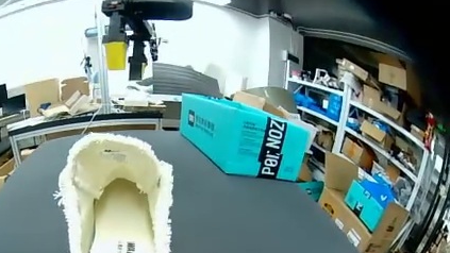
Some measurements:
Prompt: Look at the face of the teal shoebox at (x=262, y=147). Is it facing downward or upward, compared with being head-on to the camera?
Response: Downward

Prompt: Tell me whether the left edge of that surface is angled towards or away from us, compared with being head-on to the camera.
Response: Towards us

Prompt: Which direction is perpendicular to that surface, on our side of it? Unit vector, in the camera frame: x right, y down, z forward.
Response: (0.44, 0.24, -0.87)

